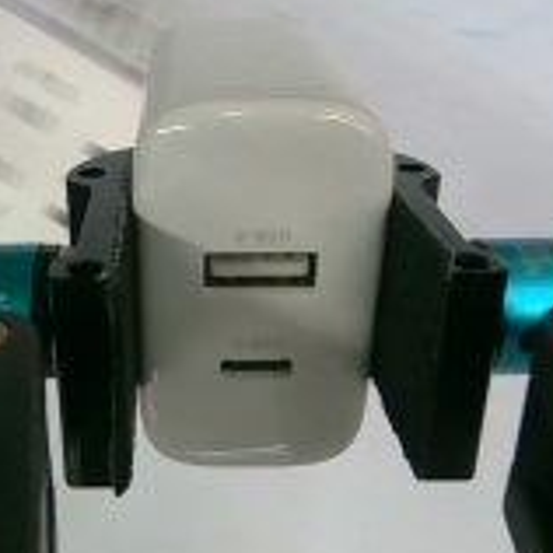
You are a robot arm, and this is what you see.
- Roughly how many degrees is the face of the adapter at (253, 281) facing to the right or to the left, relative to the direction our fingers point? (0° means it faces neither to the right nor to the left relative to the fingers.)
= 0 degrees
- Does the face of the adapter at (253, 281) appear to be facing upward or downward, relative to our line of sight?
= down
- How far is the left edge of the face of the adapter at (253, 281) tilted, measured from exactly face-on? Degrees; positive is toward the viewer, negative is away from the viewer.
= 6
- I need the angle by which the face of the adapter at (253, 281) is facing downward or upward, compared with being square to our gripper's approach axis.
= down by 2 degrees
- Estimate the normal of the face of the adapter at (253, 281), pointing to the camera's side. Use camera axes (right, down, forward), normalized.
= (0.13, 0.41, -0.90)
